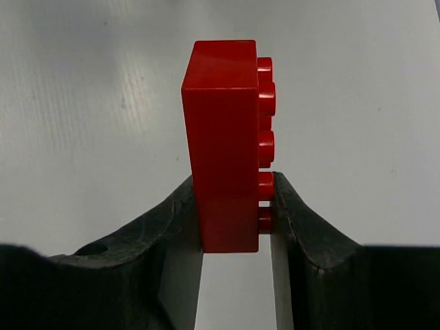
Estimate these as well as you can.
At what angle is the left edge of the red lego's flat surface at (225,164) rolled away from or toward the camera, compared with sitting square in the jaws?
1° toward.
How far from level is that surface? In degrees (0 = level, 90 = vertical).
46°.
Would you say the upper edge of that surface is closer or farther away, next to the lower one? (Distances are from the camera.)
Closer.
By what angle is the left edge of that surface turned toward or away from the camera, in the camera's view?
4° away.
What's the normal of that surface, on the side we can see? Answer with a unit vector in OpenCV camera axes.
(-0.06, 0.65, -0.76)
